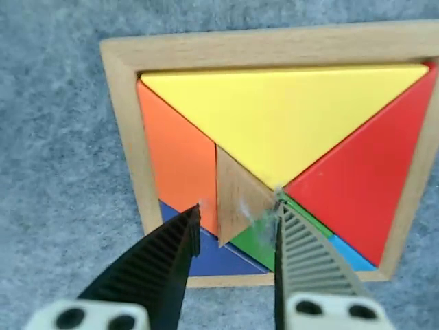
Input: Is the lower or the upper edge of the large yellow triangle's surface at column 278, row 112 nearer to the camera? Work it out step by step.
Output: Normal (right, down, forward): (0.01, 0.51, -0.86)
Result: Upper.
